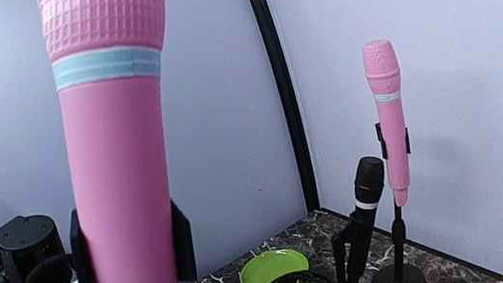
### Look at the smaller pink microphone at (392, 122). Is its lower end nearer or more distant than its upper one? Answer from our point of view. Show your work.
Ends: lower (400, 206); upper (375, 40)
Axis, upper to lower (right, down, forward): (0.32, 0.86, 0.40)
Result: more distant

